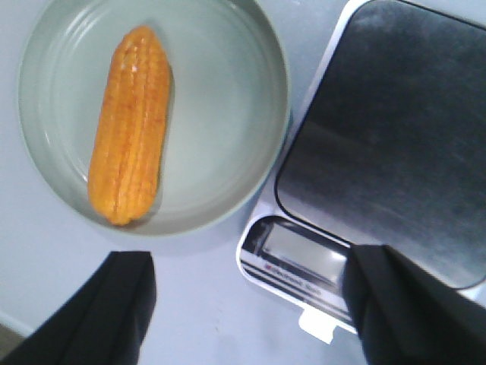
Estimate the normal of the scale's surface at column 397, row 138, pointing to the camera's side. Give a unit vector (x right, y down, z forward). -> (-0.17, 0.11, -0.98)
